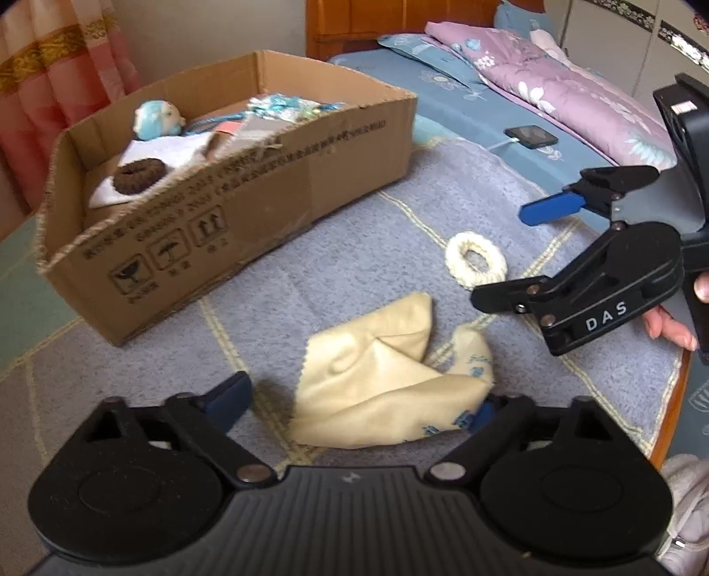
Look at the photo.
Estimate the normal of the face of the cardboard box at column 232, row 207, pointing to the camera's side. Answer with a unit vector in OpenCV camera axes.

x=0.66, y=0.62, z=-0.42

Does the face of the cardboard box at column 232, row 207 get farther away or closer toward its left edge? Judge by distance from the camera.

closer

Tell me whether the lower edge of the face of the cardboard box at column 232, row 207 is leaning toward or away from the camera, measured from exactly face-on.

away

